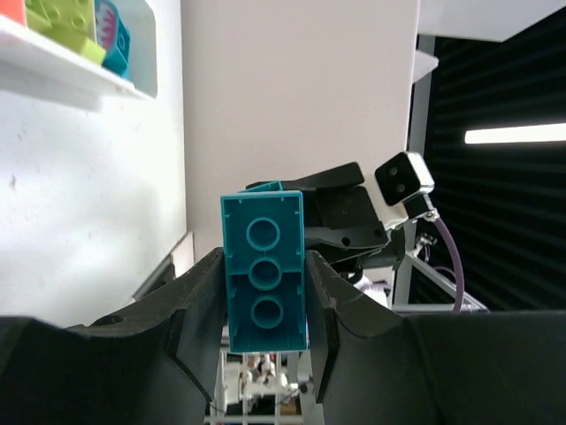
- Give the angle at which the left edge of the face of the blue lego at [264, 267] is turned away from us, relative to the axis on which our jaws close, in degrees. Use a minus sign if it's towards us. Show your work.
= Normal (right, down, forward): [-0.02, 0.01, -1.00]
Line between the fingertips: [1.00, -0.01, -0.01]
Result: 0
